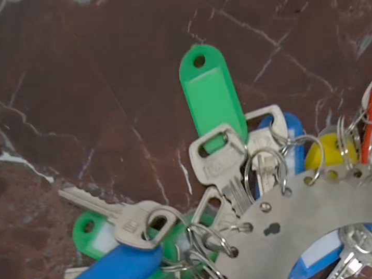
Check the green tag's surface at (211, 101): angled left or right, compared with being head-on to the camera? left
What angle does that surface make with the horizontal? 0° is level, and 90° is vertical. 8°
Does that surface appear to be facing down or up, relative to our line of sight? up
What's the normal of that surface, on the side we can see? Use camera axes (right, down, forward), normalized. x=-0.33, y=-0.38, z=-0.86
